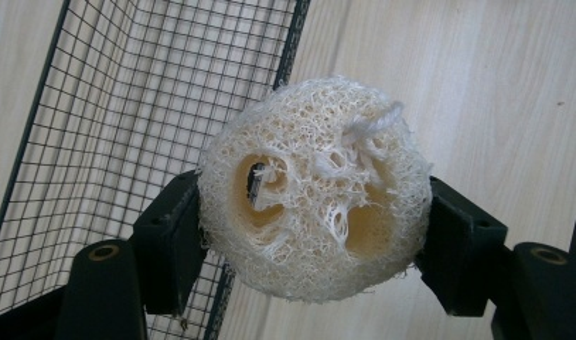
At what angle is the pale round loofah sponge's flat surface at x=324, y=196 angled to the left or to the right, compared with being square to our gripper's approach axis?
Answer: 2 deg right
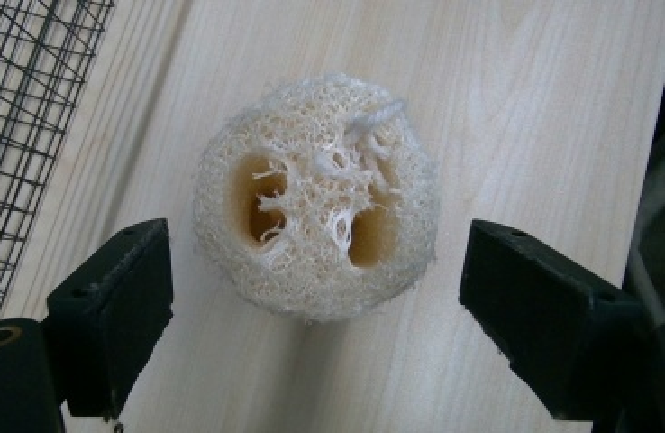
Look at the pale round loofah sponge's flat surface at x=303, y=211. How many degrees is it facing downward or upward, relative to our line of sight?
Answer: 5 deg down
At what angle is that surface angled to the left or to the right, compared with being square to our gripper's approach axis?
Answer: 10 deg left
